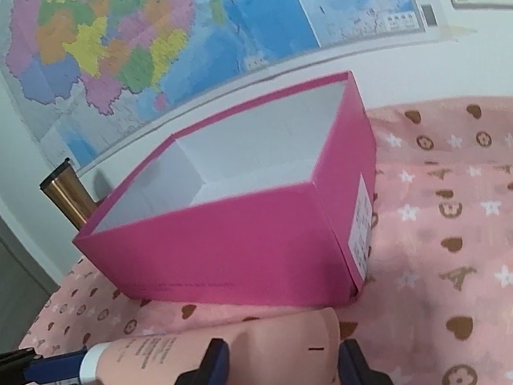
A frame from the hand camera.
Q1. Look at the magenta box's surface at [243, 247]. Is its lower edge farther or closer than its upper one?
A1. farther

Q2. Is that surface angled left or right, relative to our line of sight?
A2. left

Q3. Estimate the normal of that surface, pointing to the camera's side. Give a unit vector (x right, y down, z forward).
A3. x=-0.33, y=0.59, z=-0.73

